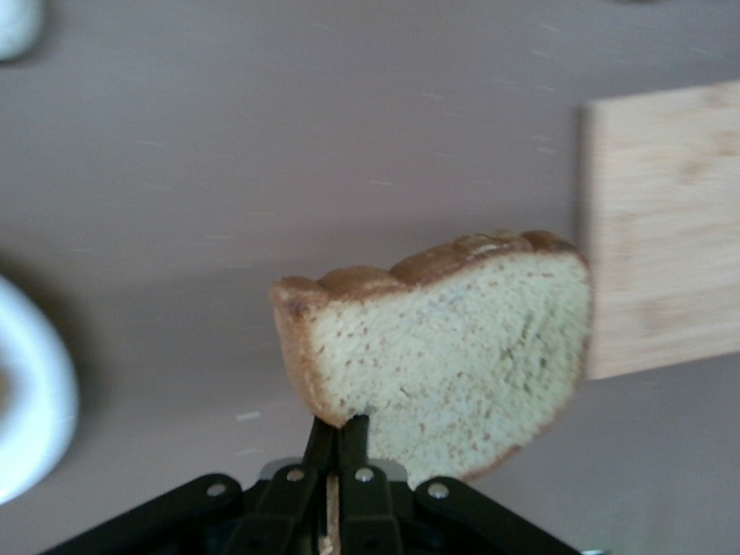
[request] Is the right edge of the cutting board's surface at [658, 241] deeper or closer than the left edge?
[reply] deeper
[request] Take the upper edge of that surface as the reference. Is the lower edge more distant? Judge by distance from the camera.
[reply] yes
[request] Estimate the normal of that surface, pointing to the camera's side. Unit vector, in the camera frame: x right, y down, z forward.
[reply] x=0.14, y=0.29, z=-0.95
